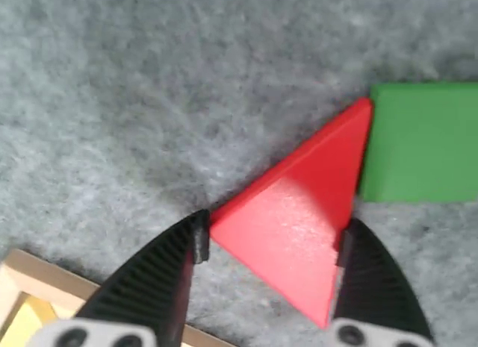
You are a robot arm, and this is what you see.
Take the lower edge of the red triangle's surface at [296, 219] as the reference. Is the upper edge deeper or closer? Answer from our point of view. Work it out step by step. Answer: Normal (right, down, forward): (-0.03, 0.51, -0.86)
Result: Closer
